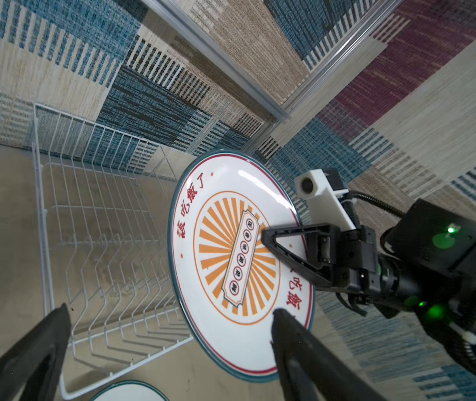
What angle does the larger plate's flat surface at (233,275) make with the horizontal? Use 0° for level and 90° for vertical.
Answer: 26°
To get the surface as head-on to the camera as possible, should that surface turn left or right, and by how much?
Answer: turn it 46° left
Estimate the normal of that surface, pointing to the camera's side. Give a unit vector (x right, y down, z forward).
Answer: x=0.73, y=-0.27, z=-0.63
